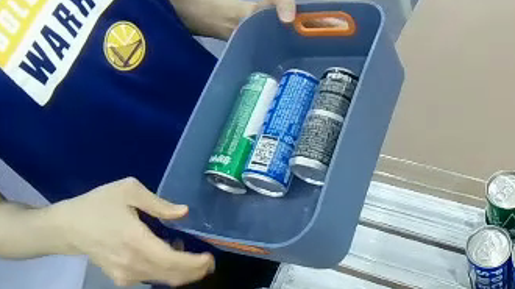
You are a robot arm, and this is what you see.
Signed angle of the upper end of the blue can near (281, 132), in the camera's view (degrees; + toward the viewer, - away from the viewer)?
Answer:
-23
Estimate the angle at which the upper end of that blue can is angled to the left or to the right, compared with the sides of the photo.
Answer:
17° right
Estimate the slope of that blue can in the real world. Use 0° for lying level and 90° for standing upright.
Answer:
7°
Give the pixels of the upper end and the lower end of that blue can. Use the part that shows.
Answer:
(301, 70) and (262, 193)
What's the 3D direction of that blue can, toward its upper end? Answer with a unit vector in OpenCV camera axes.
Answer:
x=0.28, y=-0.89, z=0.36
